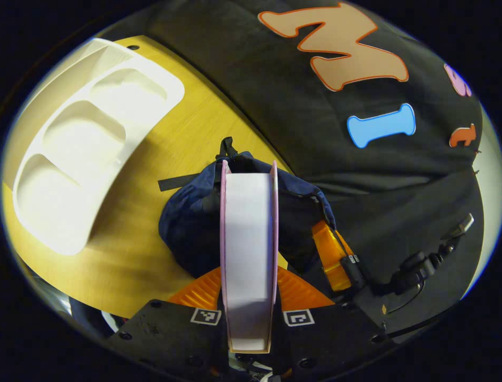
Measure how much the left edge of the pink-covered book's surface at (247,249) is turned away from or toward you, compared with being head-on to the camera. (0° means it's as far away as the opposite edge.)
2° away.
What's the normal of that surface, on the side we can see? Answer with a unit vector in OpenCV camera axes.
(-0.01, -0.25, -0.97)
